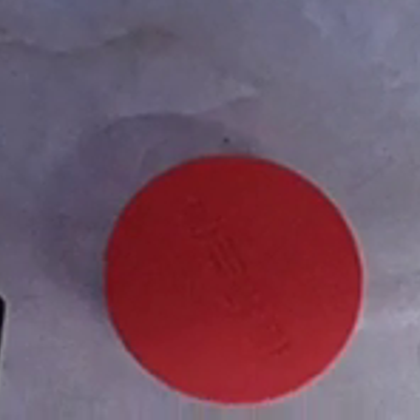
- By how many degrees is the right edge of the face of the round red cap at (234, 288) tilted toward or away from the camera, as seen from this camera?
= away from the camera by 4 degrees
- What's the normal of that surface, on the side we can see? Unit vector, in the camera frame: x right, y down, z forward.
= x=0.05, y=-0.08, z=-1.00
